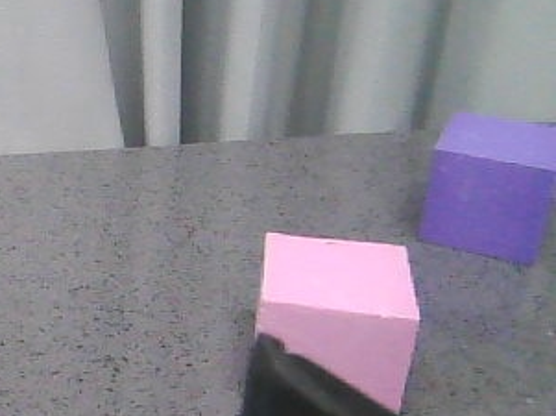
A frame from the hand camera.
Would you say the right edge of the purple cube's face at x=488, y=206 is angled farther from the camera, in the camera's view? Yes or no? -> No
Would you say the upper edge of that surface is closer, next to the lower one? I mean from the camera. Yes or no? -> Yes
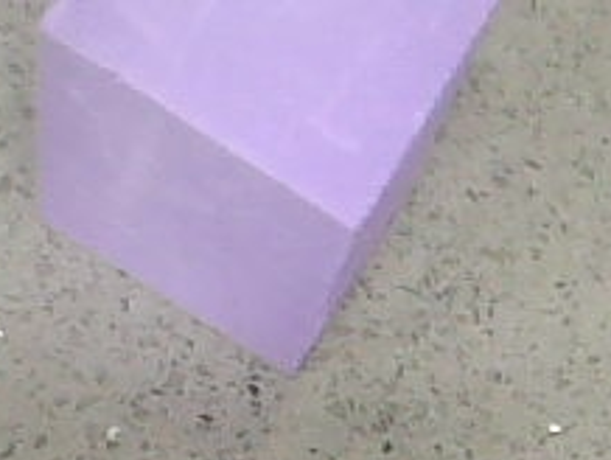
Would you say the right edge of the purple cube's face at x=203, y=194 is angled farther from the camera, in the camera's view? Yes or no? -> No
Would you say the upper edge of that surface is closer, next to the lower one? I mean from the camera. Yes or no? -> Yes
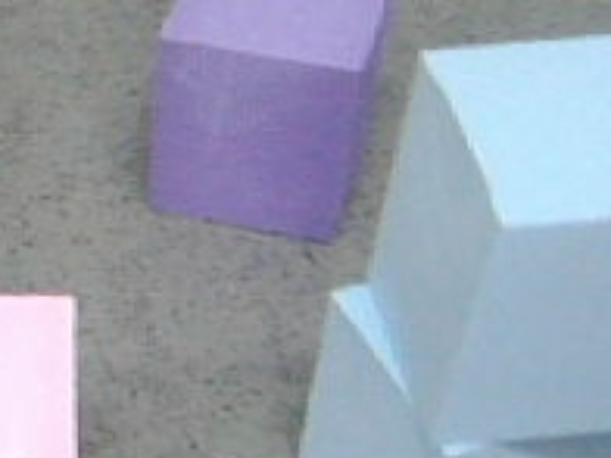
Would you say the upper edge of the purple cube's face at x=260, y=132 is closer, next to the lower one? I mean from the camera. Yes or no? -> Yes
